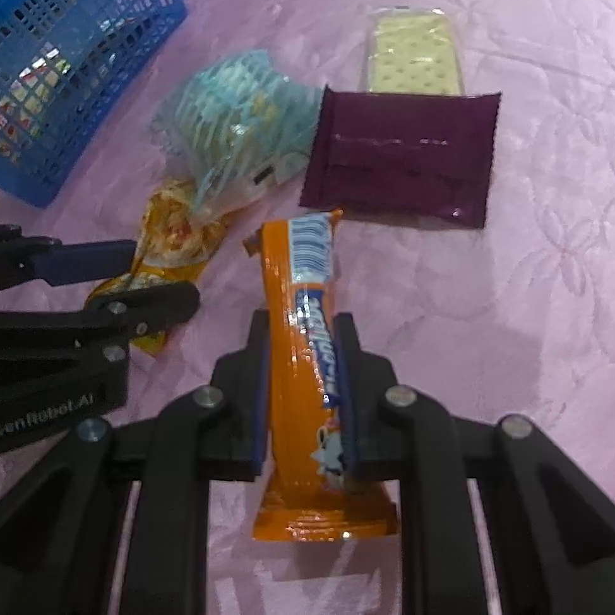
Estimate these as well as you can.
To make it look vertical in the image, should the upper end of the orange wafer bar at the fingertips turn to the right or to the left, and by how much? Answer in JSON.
{"turn": "right", "degrees": 4}

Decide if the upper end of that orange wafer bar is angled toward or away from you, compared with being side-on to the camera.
away

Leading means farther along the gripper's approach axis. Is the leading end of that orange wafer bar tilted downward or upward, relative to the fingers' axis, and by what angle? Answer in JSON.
{"direction": "up", "degrees": 43}

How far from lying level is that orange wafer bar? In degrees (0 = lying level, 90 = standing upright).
4 degrees

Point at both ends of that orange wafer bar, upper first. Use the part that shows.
(291, 214) and (313, 545)

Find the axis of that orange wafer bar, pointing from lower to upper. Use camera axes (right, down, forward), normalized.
(-0.07, -0.94, 0.34)

